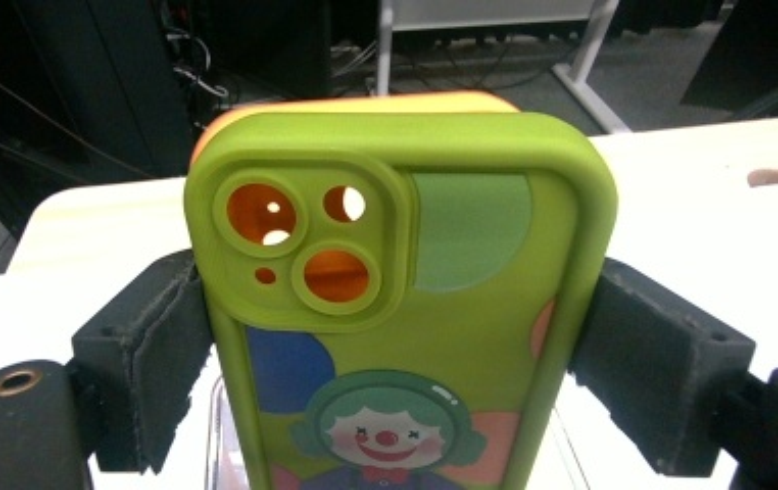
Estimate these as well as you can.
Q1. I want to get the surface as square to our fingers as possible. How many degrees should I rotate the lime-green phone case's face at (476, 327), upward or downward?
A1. Turn it upward by 8°.

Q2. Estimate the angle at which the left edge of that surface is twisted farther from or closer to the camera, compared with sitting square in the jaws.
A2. Farther from the camera by 2°.

